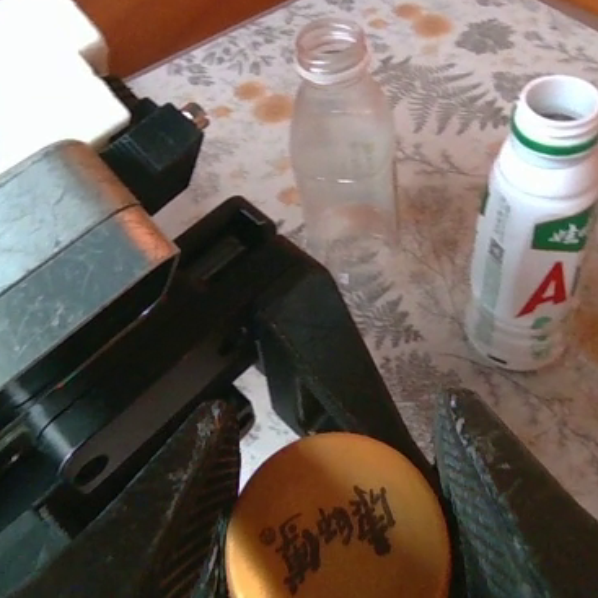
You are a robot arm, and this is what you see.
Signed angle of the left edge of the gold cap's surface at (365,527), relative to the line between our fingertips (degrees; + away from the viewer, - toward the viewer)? -4
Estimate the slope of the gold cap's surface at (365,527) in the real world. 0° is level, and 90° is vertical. 10 degrees
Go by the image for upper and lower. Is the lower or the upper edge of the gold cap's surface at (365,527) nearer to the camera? the lower edge
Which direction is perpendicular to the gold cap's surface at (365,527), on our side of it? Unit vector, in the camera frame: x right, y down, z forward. [0.03, -0.53, -0.85]
